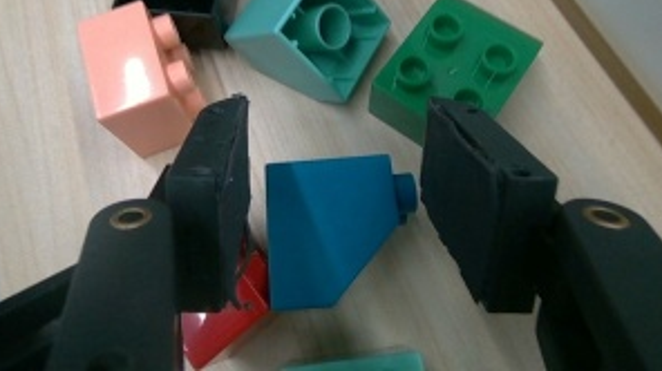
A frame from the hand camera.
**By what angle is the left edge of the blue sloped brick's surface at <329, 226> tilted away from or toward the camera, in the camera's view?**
toward by 1 degree

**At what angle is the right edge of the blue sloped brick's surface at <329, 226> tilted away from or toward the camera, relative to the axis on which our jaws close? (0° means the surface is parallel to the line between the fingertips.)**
toward by 3 degrees

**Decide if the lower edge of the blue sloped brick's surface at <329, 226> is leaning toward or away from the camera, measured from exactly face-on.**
toward

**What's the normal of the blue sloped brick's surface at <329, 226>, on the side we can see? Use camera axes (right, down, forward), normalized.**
(0.02, -0.24, -0.97)

